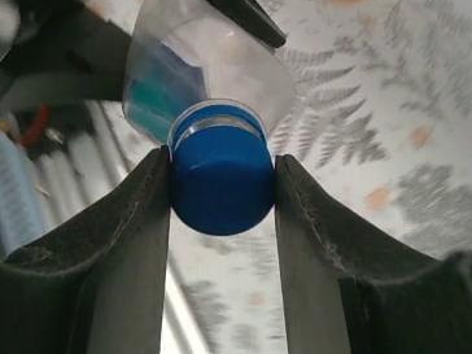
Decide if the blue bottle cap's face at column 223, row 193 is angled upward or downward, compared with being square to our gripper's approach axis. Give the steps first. Normal (right, down, forward): (0.12, 0.60, -0.79)
Fingers: (0.00, -0.85, 0.52)
Result: Up.
